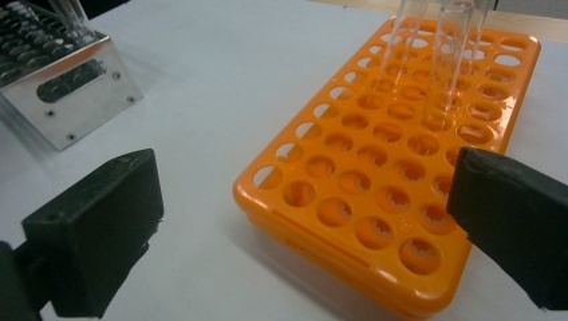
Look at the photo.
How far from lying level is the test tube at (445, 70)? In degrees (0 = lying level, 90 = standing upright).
83°
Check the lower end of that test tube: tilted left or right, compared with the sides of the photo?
left
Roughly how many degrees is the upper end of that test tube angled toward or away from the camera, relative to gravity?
2° toward
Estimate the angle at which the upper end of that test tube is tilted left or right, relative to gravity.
7° left
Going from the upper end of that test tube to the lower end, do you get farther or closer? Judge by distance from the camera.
farther
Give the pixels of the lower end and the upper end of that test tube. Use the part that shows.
(434, 130) and (457, 1)
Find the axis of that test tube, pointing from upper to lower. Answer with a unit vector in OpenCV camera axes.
x=0.24, y=0.65, z=0.72
